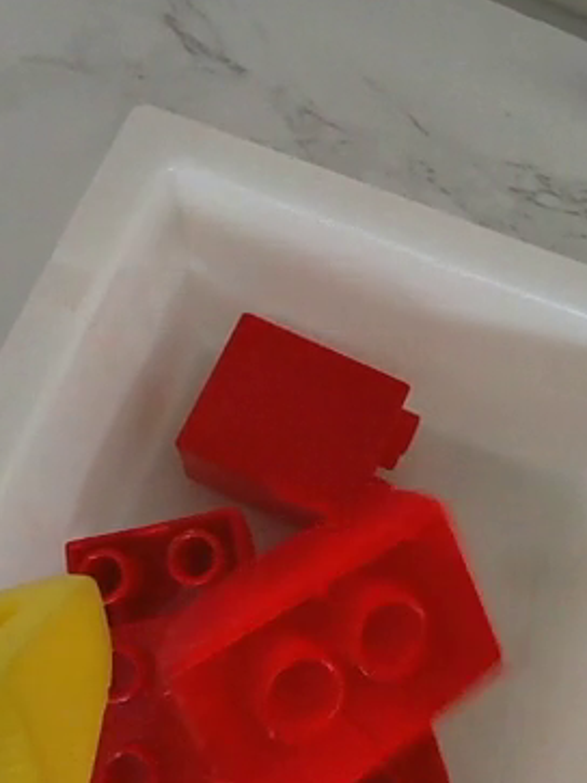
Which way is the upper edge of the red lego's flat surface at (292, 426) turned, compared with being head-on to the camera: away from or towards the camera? away
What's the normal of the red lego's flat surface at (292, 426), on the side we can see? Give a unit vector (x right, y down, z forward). [0.04, -0.27, -0.96]
